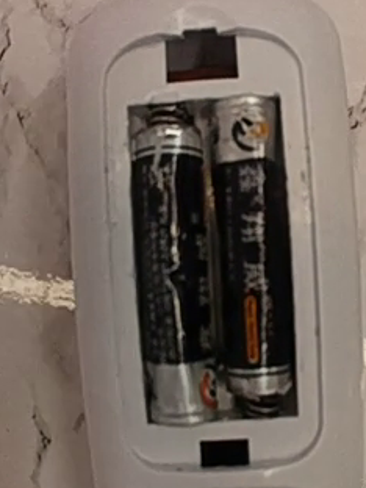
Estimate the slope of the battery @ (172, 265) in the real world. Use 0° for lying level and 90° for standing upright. 6°
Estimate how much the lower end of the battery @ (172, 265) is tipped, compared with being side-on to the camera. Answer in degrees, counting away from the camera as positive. -2
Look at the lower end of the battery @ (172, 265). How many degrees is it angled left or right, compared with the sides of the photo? Right by 4°
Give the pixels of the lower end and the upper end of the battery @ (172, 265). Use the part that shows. (184, 425) and (164, 105)
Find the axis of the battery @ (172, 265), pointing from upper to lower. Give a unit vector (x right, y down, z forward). x=0.06, y=1.00, z=-0.06
